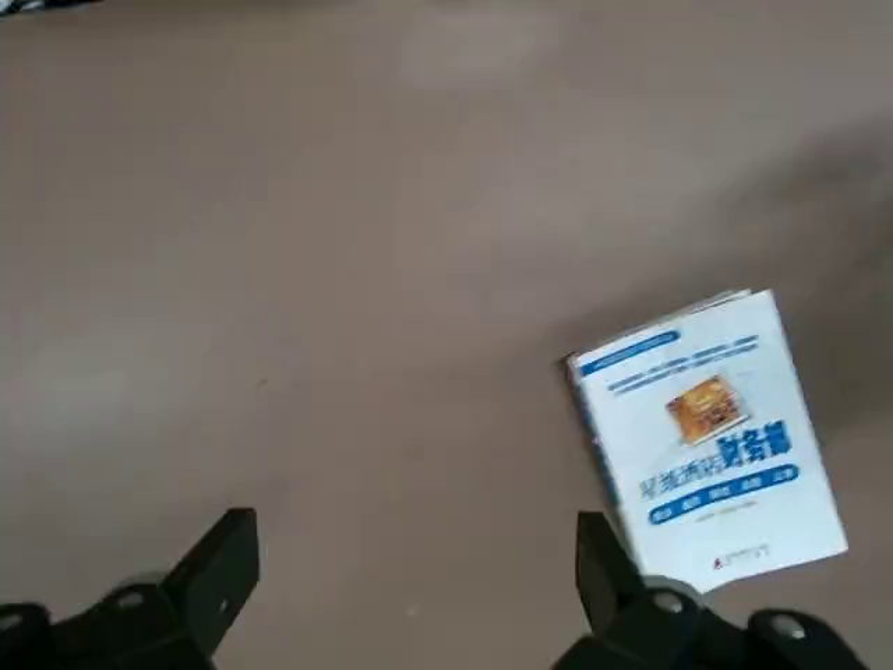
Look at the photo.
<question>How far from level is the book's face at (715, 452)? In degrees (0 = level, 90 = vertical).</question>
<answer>8 deg</answer>
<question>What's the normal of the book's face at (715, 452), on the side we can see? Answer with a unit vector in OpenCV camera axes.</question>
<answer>(0.04, 0.07, -1.00)</answer>
